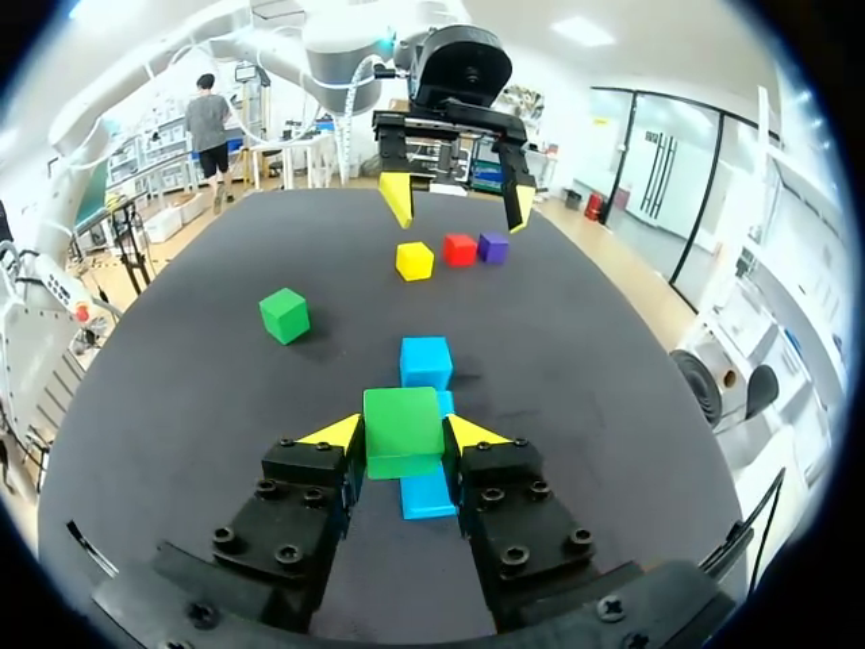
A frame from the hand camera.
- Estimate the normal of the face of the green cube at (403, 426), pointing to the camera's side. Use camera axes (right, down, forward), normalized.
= x=0.12, y=-0.72, z=-0.68
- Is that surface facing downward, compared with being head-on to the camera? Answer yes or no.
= no
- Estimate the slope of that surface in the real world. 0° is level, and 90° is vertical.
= 3°
